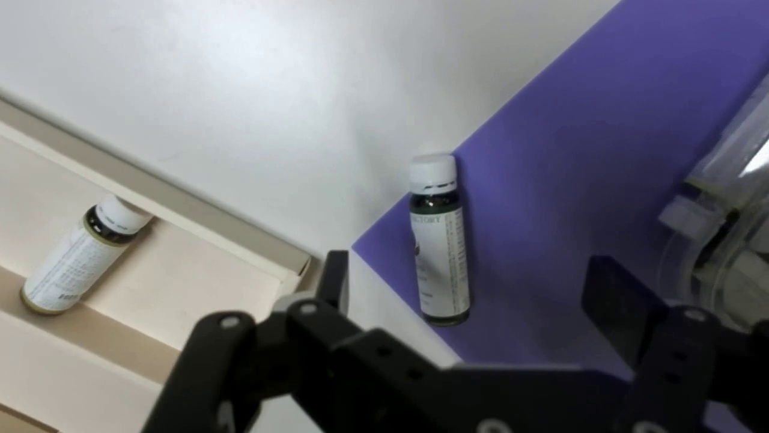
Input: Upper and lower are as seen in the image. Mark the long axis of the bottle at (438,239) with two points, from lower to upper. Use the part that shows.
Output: (447,326) and (430,154)
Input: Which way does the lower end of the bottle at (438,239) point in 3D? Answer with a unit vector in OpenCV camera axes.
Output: [0.12, 0.97, 0.23]
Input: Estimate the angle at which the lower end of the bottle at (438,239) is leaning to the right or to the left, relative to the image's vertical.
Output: to the right by 6°
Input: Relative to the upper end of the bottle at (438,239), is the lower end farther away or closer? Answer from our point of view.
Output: farther away
